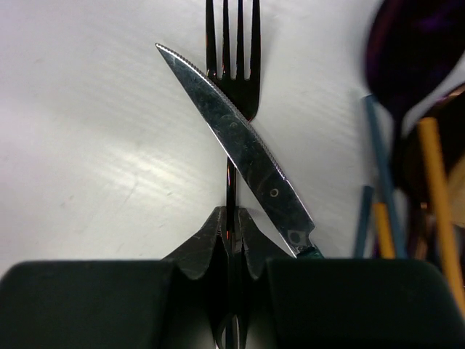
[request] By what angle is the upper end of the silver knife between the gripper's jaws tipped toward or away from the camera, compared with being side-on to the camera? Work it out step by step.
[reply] Ends: upper (164, 37); lower (314, 248)
Axis, lower to upper (right, down, forward): (-0.58, -0.80, -0.17)
Result: 7° toward
